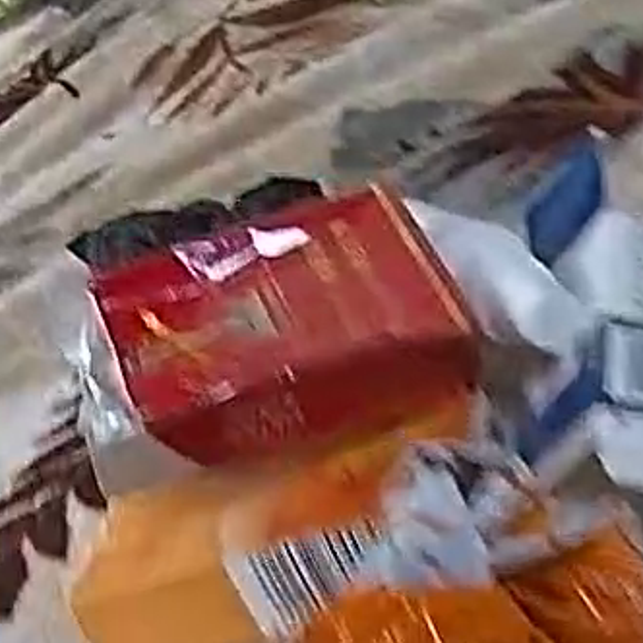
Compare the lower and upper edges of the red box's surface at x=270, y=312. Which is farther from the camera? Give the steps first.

Normal (right, down, forward): [-0.14, -0.68, -0.72]
Result: the upper edge

